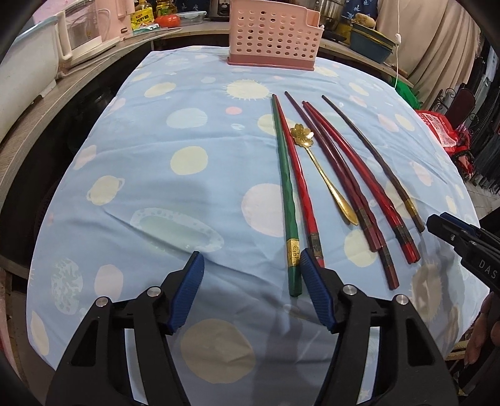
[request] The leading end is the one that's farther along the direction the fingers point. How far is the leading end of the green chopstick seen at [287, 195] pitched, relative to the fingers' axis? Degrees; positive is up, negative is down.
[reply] 44
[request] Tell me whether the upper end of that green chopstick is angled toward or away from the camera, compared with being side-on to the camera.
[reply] Away.
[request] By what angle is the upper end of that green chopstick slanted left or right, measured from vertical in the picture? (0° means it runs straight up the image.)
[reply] 6 degrees left.
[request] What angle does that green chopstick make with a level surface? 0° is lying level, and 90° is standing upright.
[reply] 0 degrees.
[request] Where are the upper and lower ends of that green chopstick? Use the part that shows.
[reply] [272, 94] and [295, 296]
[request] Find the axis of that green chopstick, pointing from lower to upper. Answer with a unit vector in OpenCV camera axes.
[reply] (0.01, -0.86, 0.51)
